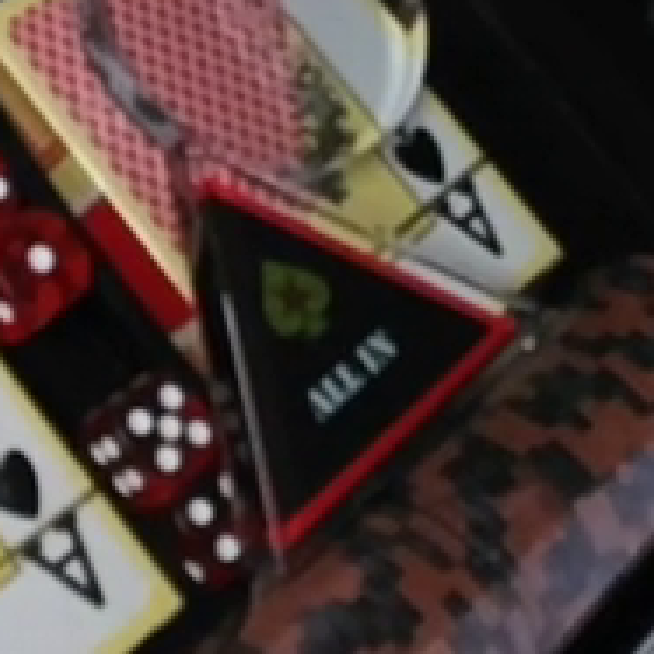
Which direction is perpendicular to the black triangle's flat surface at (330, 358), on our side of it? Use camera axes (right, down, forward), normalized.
(0.45, -0.26, -0.85)
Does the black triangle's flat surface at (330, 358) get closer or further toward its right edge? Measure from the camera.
further
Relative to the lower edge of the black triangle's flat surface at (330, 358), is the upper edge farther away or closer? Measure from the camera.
farther away
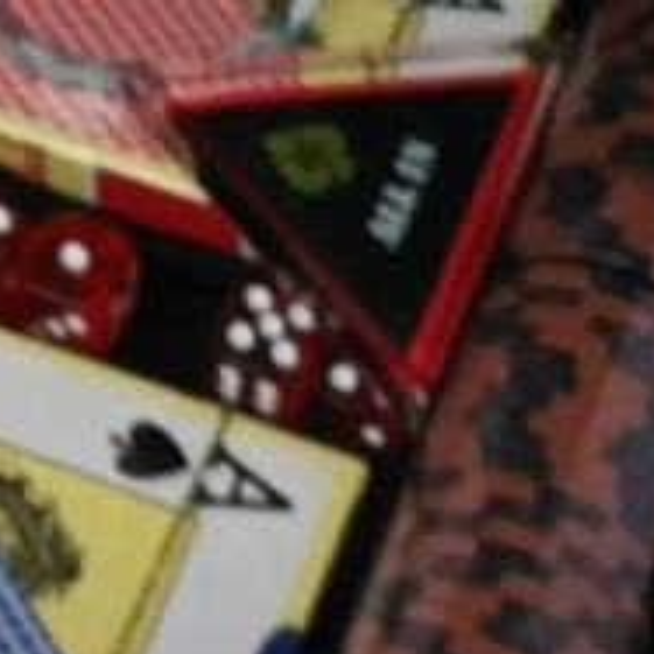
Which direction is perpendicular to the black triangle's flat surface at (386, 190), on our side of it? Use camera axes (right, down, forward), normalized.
(0.08, -0.48, -0.87)
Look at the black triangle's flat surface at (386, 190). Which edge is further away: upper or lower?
the upper edge
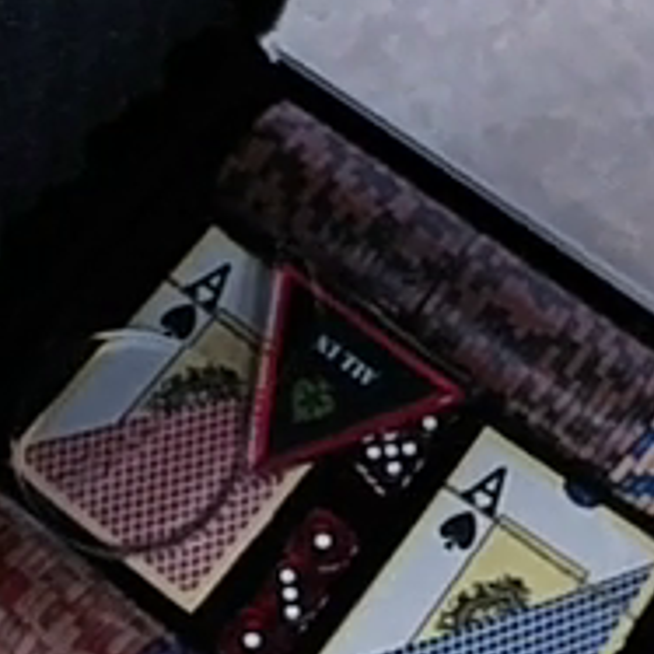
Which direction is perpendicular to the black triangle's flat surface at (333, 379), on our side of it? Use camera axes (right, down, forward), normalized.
(0.06, -0.34, -0.94)
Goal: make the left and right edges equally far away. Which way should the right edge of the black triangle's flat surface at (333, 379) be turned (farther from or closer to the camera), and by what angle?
turn it 4 degrees closer to the camera
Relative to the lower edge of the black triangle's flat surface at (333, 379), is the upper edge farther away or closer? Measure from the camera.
farther away
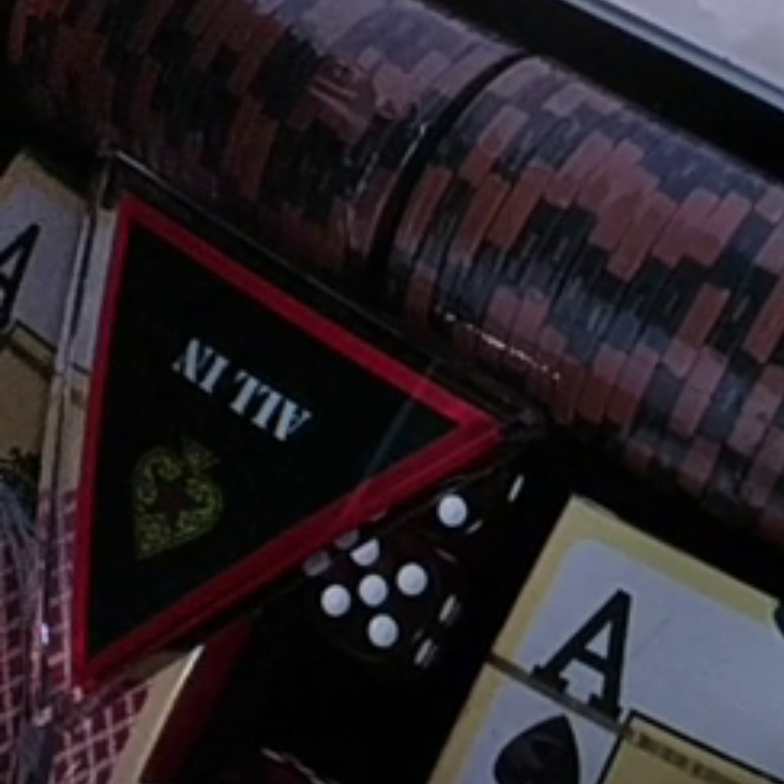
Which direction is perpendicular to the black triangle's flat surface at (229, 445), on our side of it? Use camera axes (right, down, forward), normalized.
(-0.17, -0.30, -0.94)
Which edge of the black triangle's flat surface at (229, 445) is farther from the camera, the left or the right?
the left edge
